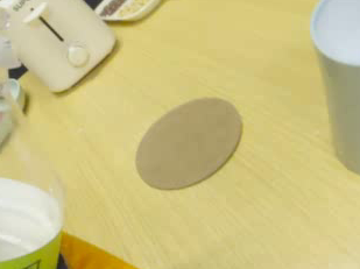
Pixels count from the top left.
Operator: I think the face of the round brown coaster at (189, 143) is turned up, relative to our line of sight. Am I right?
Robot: yes
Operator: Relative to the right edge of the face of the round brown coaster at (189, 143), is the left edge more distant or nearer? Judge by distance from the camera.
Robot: more distant
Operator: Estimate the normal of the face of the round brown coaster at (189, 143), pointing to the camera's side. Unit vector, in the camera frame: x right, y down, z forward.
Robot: [-0.43, -0.67, -0.61]
